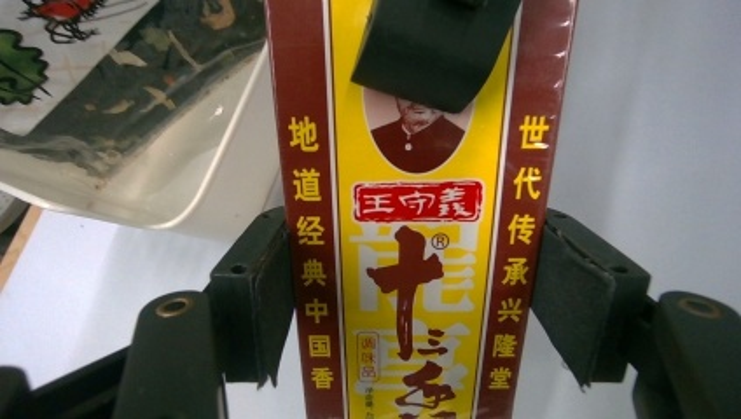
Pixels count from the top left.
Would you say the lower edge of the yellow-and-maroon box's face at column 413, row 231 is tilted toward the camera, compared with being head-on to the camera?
no

